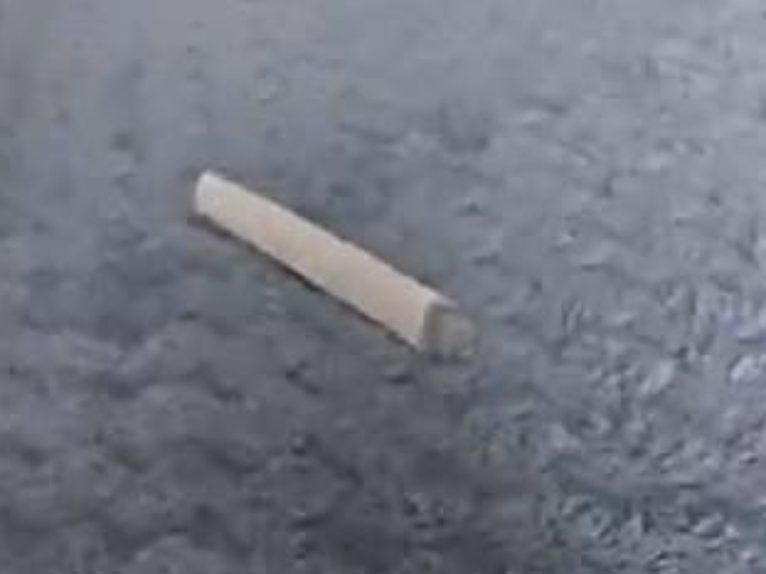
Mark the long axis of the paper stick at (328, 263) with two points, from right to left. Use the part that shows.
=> (462, 345) and (193, 185)
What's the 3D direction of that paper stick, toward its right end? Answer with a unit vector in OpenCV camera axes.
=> [0.50, 0.32, -0.80]
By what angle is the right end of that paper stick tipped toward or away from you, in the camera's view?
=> 56° toward me.
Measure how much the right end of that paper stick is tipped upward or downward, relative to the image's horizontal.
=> 31° downward.
